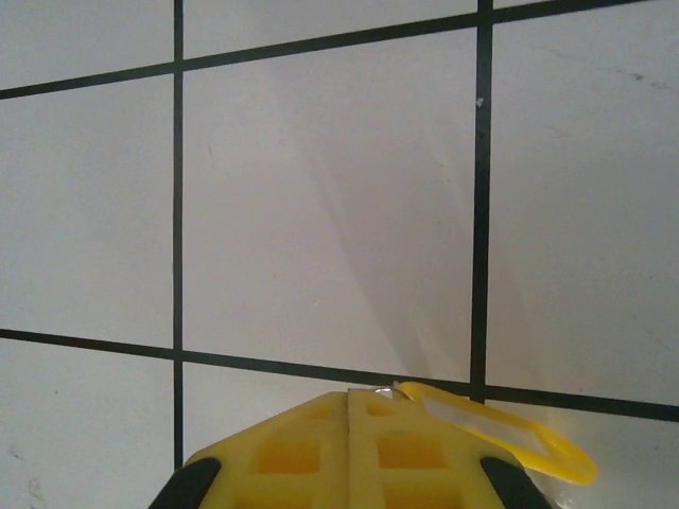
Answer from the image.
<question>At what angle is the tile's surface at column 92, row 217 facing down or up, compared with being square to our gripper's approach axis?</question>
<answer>25 degrees up</answer>
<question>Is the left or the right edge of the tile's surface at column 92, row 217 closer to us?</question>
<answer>right</answer>
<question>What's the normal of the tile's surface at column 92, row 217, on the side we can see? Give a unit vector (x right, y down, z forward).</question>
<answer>(-0.33, 0.02, -0.94)</answer>
